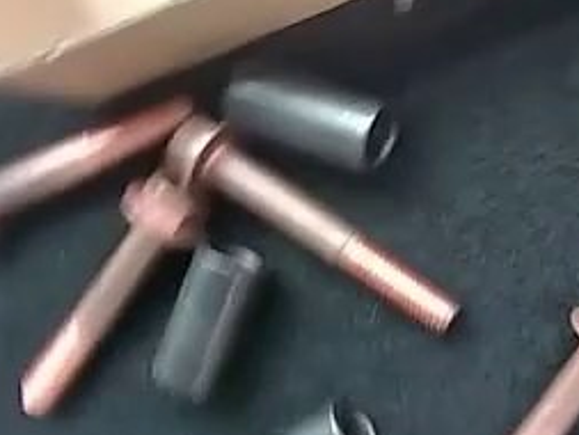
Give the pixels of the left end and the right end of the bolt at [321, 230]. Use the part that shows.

[176, 132] and [453, 320]

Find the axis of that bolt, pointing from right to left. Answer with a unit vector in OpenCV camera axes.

(-0.80, -0.55, 0.24)

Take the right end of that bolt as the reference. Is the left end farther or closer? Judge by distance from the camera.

farther

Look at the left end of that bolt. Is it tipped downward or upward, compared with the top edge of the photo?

up

